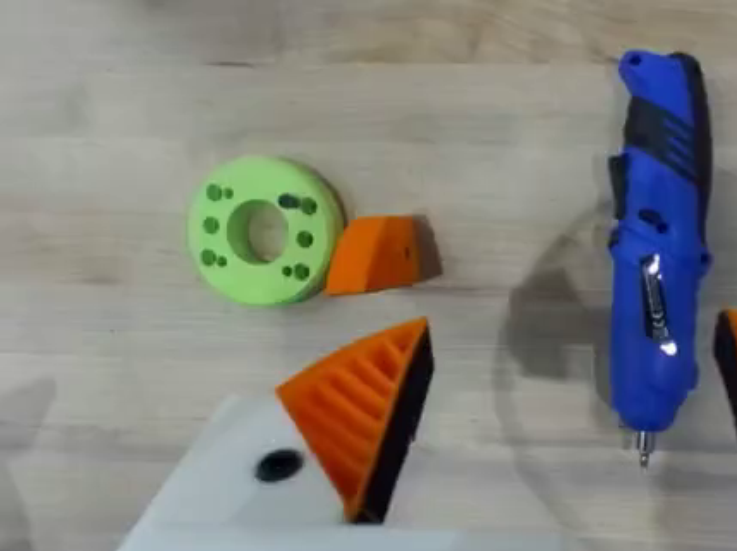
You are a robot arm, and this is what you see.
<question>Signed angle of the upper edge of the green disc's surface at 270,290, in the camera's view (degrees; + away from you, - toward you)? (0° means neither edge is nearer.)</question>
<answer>-5</answer>
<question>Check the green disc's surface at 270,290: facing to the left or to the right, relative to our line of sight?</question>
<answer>left</answer>
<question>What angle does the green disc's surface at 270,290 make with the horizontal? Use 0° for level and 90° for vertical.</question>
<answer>0°</answer>
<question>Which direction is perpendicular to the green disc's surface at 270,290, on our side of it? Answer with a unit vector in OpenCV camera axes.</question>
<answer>x=-0.37, y=0.04, z=-0.93</answer>
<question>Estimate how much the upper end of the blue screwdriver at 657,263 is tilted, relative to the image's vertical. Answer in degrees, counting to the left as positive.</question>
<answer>-4</answer>
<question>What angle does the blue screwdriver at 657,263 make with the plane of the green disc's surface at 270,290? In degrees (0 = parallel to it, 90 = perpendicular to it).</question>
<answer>3°</answer>
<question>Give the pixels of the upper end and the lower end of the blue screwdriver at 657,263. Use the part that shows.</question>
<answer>670,50 and 644,467</answer>
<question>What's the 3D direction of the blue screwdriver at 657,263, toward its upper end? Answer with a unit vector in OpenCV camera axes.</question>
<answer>x=0.05, y=-1.00, z=-0.01</answer>
